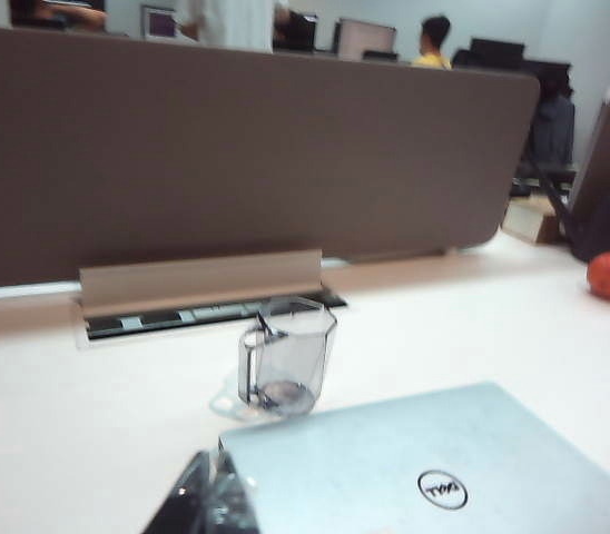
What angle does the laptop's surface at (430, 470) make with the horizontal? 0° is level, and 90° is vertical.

0°.

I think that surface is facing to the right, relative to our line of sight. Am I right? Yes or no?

Yes.

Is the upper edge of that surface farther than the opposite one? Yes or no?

Yes.

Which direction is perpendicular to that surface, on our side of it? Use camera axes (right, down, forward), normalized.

(0.13, -0.92, -0.38)

